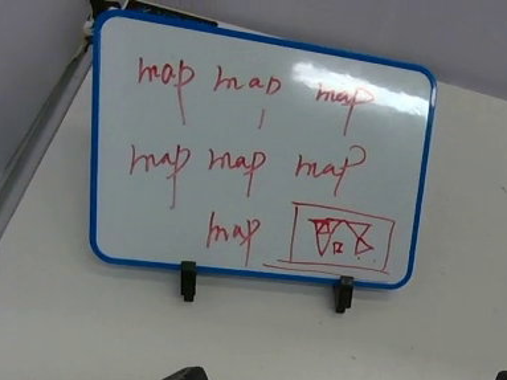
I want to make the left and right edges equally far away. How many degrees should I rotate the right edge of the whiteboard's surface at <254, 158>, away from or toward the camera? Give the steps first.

Normal (right, down, forward): (-0.02, -0.02, -1.00)
Result: Turn it 1° away from the camera

